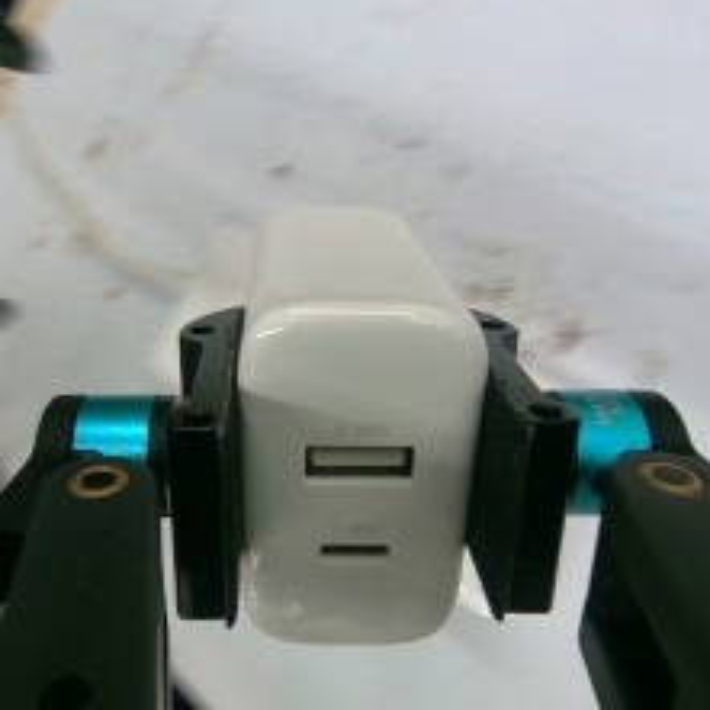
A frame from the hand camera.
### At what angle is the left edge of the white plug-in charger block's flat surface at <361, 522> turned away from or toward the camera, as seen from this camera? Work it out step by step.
Normal (right, down, forward): (0.11, 0.36, -0.93)
Result: 8 deg toward

